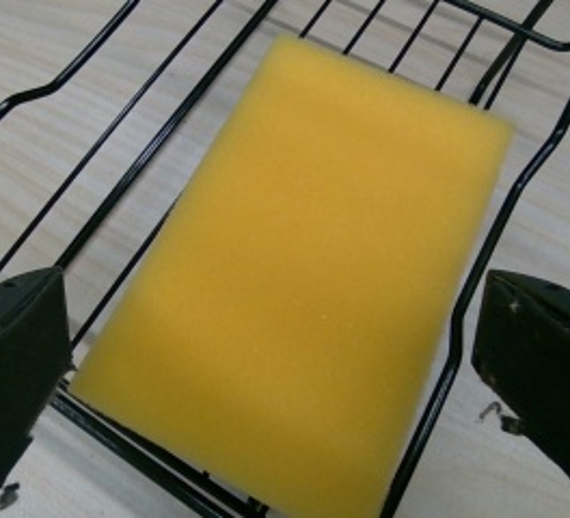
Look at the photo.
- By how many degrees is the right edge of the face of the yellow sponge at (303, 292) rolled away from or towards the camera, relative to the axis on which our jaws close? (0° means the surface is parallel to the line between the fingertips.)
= 2° towards the camera
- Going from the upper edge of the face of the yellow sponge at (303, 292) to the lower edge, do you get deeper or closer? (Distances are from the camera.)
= closer
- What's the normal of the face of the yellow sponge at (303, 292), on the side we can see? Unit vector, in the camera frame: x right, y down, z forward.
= x=0.09, y=-0.32, z=-0.94
